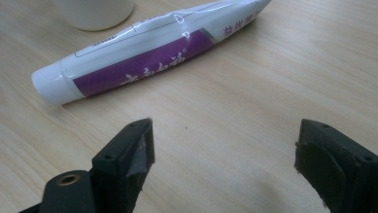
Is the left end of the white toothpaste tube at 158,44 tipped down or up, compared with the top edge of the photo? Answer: Down
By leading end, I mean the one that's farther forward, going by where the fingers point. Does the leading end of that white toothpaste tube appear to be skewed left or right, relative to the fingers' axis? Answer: Right
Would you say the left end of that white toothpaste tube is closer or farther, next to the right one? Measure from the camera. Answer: Closer
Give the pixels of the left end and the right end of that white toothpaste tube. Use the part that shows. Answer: 39,92 and 269,1
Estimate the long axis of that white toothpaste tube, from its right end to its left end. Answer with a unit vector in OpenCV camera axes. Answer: x=-0.90, y=0.42, z=-0.13
